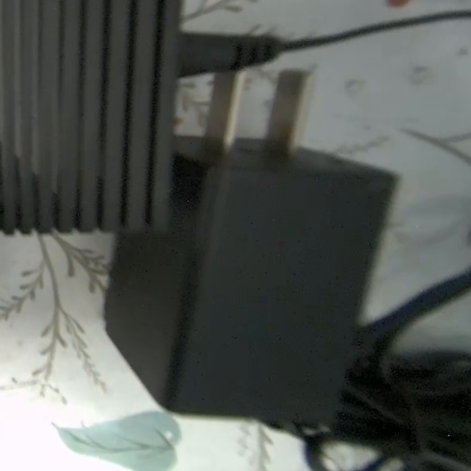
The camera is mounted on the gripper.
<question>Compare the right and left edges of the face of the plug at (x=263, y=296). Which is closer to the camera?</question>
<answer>The left edge.</answer>
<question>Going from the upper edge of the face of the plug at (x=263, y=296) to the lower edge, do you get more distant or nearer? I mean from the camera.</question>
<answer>More distant.</answer>
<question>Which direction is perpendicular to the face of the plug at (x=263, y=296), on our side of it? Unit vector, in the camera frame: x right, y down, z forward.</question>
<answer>x=0.59, y=0.40, z=-0.70</answer>
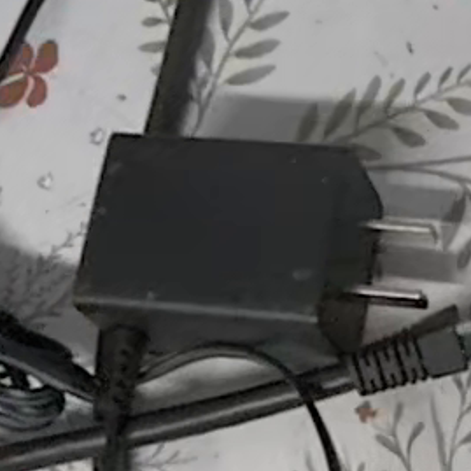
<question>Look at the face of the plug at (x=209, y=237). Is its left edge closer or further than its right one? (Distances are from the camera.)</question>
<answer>Further.</answer>
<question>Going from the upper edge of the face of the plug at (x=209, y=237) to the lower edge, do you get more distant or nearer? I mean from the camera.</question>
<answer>Nearer.</answer>
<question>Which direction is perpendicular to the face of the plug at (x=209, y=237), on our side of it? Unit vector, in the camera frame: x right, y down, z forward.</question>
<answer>x=-0.36, y=-0.34, z=-0.87</answer>
